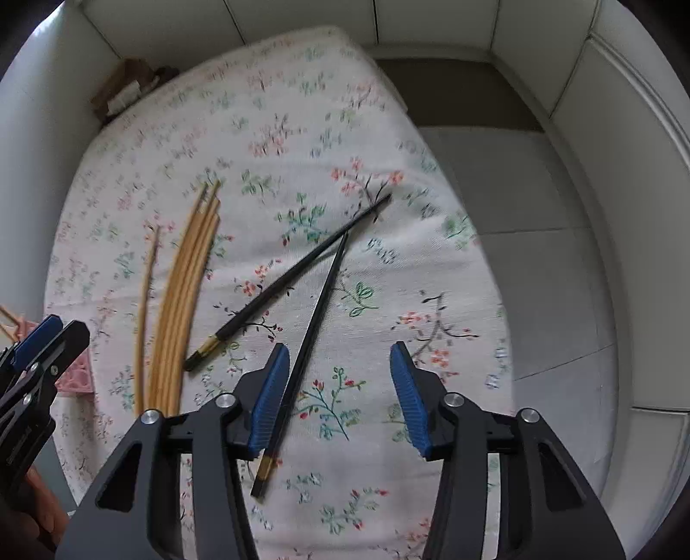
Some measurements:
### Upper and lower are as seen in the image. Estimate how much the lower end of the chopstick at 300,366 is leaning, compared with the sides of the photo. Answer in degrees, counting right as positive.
-19

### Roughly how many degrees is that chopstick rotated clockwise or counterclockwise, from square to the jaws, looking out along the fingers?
21 deg clockwise

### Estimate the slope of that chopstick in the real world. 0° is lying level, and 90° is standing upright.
0 deg

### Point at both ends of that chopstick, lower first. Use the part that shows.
256,498 and 347,232

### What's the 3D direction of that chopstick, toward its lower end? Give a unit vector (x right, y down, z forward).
x=-0.32, y=0.93, z=-0.20

